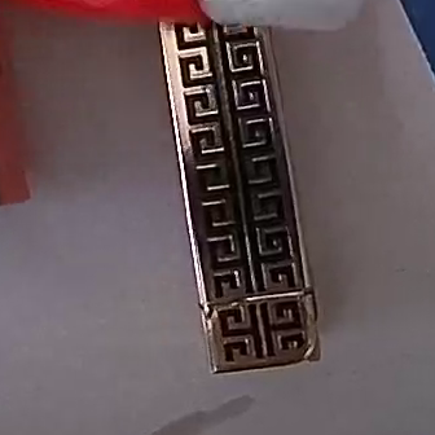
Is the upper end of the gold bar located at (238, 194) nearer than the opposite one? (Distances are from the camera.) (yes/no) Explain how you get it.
Ends: upper (209, 15); lower (265, 369)
Axis, lower to upper (right, down, forward): x=-0.15, y=-0.97, z=-0.17
Result: Yes
